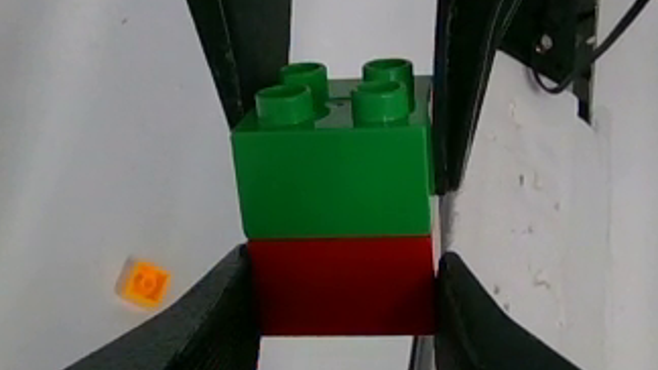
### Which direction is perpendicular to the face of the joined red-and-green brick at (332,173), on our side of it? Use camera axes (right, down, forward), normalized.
[-0.15, 0.35, -0.93]

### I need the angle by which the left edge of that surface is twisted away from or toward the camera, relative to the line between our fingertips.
Away by 5°.

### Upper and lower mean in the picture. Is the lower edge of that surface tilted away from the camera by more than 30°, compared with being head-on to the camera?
No.

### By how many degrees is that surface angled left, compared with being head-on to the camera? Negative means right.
9

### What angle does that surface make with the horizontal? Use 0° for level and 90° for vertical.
54°.

